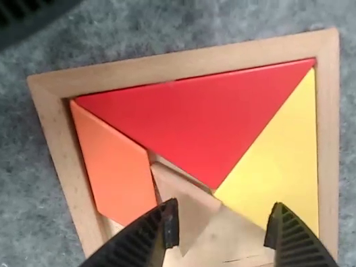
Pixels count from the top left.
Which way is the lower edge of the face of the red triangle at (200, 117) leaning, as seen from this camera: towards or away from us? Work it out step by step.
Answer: Normal (right, down, forward): (0.07, 0.21, -0.98)
Result: Away from us
